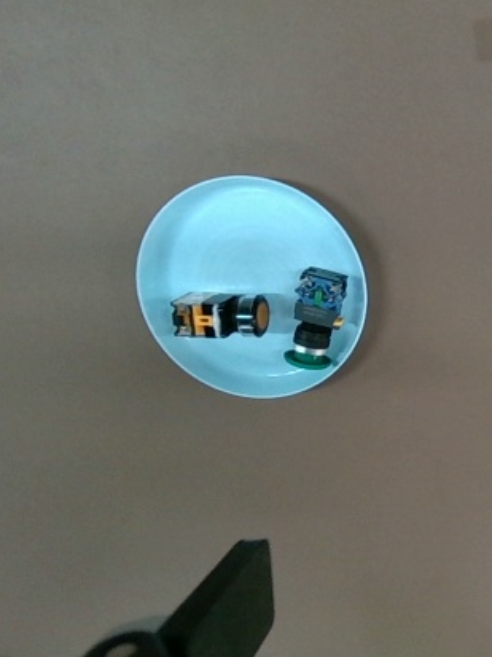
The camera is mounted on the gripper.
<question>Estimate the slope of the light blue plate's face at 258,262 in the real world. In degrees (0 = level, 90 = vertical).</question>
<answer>1°.</answer>
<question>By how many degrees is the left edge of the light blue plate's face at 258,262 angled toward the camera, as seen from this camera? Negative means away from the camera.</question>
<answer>-20</answer>
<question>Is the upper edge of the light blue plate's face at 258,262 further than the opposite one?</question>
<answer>No.</answer>
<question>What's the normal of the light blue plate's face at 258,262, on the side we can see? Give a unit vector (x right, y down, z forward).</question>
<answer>x=-0.35, y=0.28, z=-0.89</answer>
